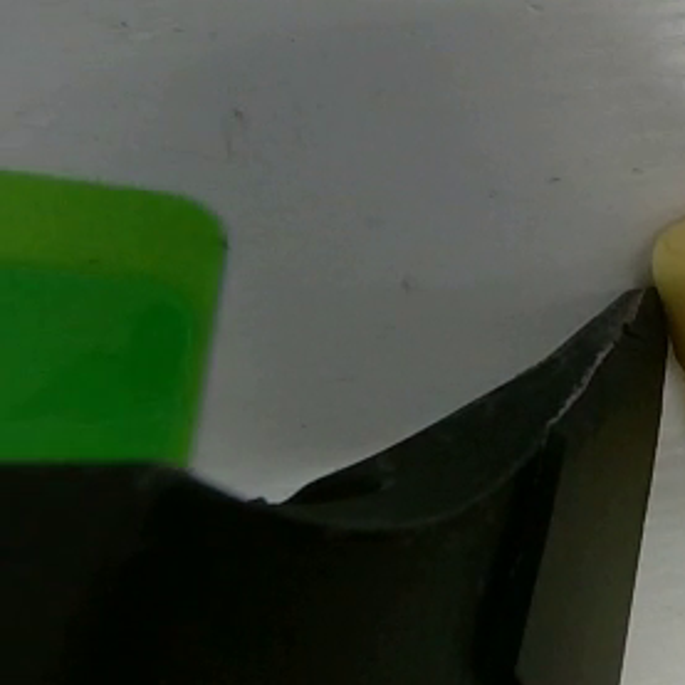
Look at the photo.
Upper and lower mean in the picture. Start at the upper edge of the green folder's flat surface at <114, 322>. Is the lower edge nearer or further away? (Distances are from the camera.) Further away.
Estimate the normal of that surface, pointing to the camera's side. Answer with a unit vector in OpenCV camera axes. (0.02, 0.54, -0.84)
